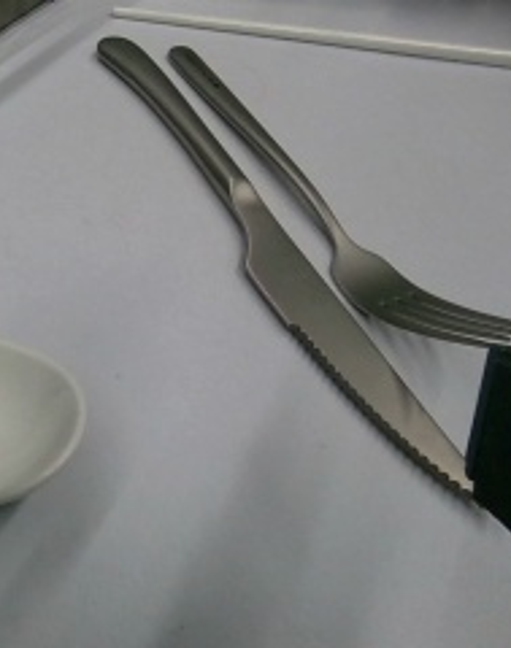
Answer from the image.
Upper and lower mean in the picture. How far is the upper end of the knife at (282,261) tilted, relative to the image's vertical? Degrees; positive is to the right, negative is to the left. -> -35
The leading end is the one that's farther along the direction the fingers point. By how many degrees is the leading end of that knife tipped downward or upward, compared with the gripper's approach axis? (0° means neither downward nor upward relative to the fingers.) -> Up by 39 degrees.
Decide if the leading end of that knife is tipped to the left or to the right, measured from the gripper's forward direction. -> Left.
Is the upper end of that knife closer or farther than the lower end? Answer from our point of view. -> Farther.
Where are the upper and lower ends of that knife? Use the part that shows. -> (115,28) and (456,507)
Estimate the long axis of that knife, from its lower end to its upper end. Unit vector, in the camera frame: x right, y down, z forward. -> [-0.48, -0.77, 0.43]
